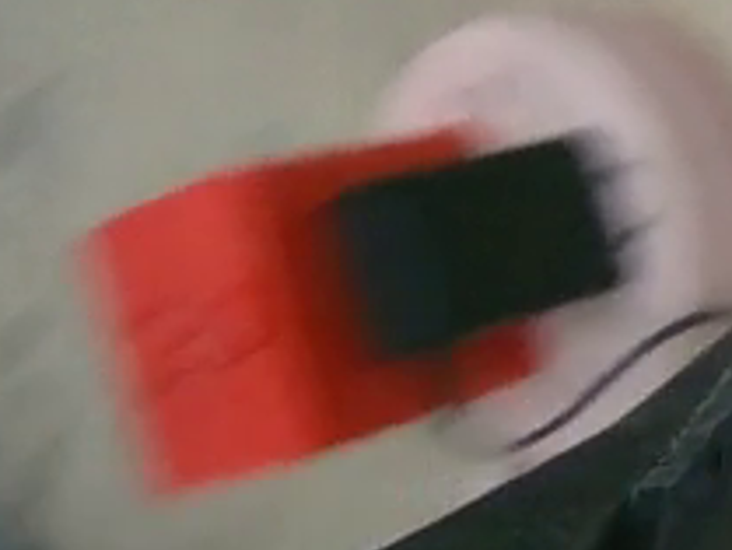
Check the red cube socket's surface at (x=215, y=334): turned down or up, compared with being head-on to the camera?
down
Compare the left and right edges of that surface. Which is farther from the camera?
left
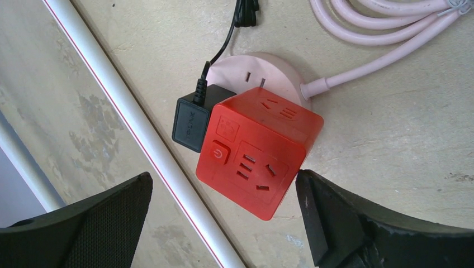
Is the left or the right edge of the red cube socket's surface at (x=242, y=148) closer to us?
right
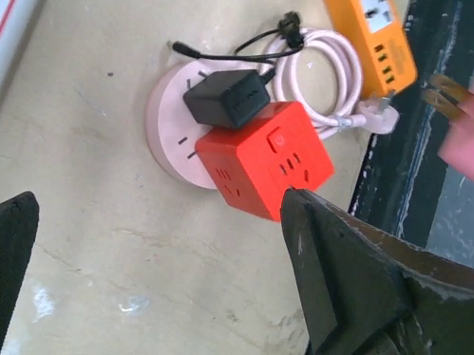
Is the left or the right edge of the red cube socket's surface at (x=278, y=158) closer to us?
left
